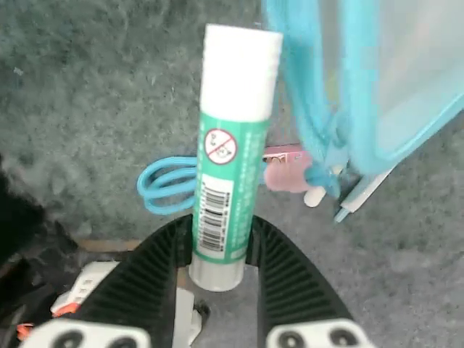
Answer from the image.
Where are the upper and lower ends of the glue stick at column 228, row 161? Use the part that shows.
column 242, row 27 and column 214, row 291
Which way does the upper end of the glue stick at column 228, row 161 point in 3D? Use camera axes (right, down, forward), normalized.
x=0.10, y=-0.89, z=-0.45
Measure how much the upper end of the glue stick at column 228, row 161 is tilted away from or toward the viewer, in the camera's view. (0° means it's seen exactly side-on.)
29° toward
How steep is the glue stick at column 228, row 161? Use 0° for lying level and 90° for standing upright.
7°
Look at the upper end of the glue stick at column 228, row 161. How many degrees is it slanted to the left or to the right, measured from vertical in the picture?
6° right
